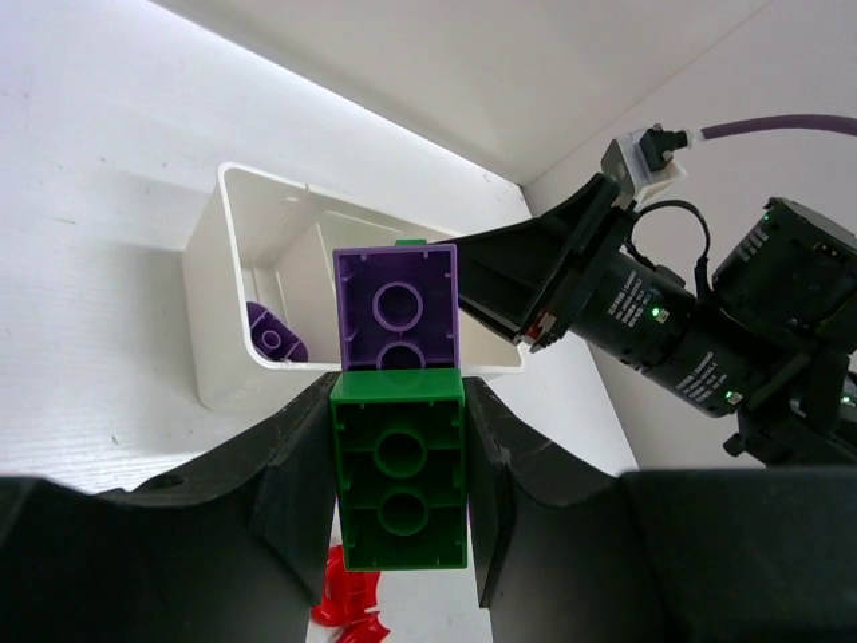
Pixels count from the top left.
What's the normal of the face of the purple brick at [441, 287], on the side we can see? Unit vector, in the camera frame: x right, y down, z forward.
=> x=-0.01, y=0.23, z=-0.97
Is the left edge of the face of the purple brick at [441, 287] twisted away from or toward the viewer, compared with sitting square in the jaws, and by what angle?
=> 0 deg
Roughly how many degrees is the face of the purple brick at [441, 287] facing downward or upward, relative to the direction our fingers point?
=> up by 37 deg
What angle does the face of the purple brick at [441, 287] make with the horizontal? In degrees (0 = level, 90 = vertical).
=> 63 deg
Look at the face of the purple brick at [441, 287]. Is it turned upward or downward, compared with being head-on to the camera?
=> down
